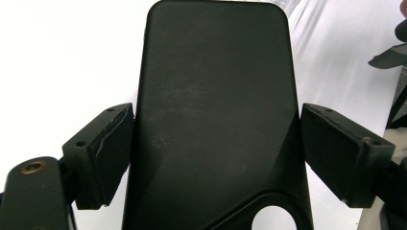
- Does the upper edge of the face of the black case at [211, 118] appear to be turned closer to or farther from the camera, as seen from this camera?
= farther
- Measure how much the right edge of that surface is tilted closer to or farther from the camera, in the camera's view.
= 5 degrees farther
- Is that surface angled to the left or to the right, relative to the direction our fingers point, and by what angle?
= 3 degrees right
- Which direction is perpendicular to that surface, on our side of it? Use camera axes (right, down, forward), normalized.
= x=0.04, y=-0.27, z=-0.96
